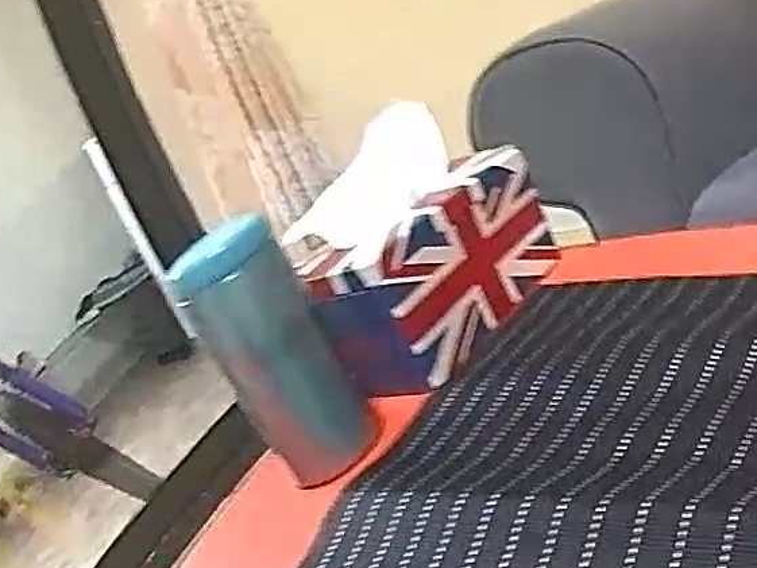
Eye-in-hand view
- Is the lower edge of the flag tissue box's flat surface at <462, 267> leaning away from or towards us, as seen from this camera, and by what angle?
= 8 deg towards
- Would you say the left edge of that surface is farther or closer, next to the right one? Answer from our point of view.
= Closer
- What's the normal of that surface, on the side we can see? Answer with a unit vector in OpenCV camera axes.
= (0.66, -0.10, -0.75)
